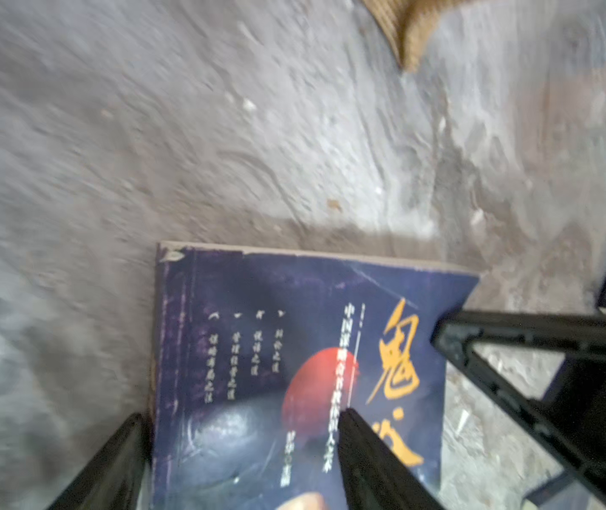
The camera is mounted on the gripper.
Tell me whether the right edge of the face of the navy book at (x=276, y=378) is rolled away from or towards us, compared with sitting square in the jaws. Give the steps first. Normal (right, down, forward): x=0.62, y=0.11, z=-0.78
Line between the fingertips: x=0.98, y=0.00, z=0.20
Result: Away.
